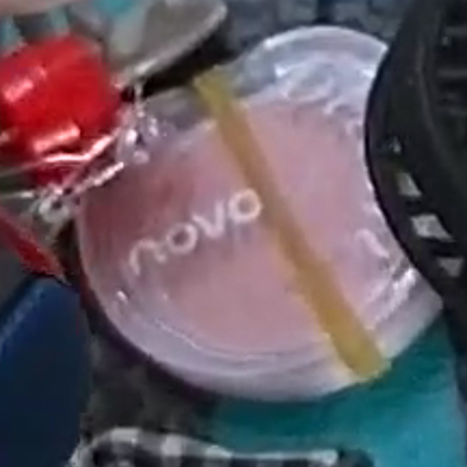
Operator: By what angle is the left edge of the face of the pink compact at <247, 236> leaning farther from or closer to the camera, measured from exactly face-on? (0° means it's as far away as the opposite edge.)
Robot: Farther by 22°.
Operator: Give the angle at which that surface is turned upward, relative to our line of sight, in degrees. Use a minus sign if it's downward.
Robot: 24
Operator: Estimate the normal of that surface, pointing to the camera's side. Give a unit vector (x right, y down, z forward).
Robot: x=-0.35, y=-0.38, z=-0.85
